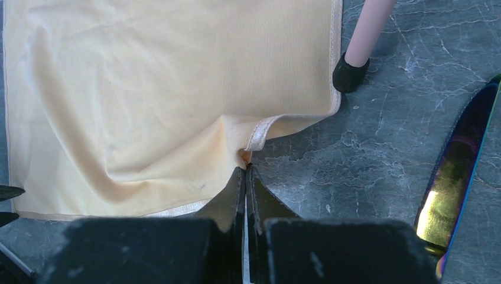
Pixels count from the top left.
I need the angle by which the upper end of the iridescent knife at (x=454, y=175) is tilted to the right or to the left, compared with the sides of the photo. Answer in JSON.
{"direction": "right", "degrees": 20}
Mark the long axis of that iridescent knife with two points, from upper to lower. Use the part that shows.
(x=492, y=74) and (x=419, y=269)
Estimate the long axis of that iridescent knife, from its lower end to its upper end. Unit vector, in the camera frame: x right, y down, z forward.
[0.26, -0.96, -0.10]
